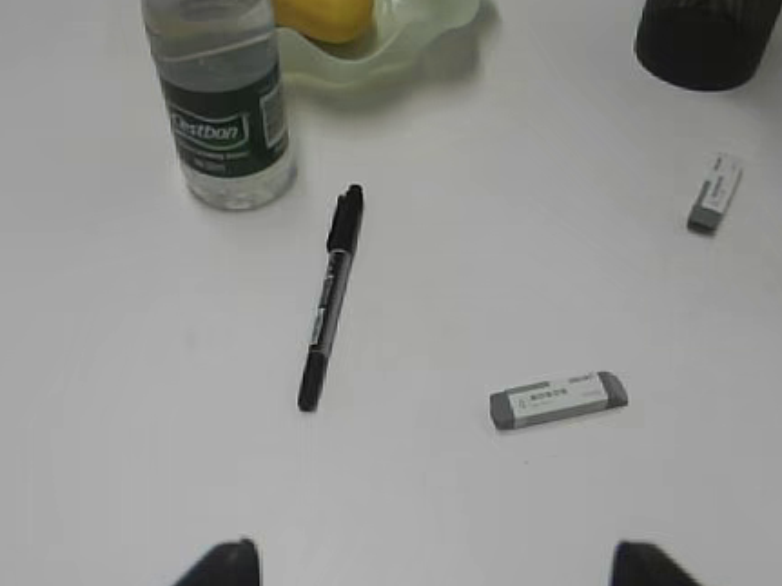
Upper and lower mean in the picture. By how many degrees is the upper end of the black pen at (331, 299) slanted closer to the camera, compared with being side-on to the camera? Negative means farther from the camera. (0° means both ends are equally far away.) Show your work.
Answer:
Ends: upper (355, 185); lower (307, 411)
Axis, lower to upper (right, down, forward): x=0.13, y=-0.76, z=0.64
Result: -39
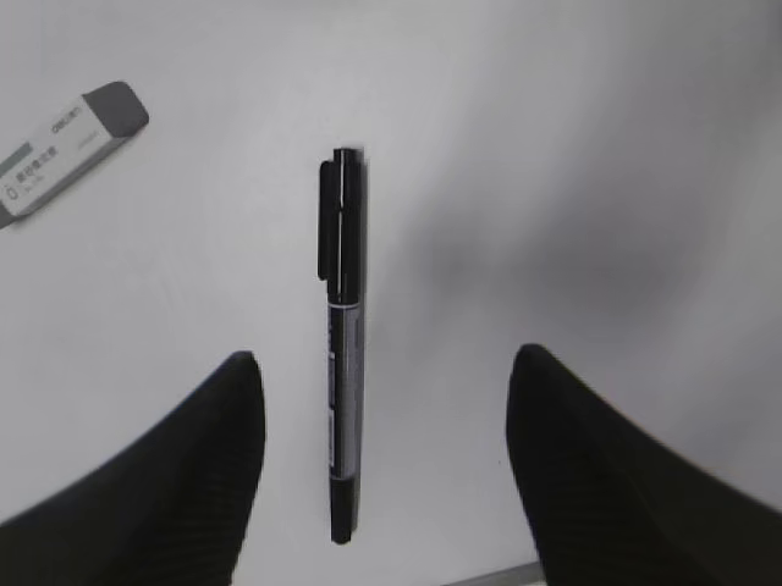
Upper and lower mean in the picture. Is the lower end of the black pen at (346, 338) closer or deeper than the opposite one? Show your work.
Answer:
Ends: lower (345, 543); upper (346, 149)
Axis, upper to lower (right, down, forward): x=-0.02, y=0.96, z=0.27
Result: Deeper.
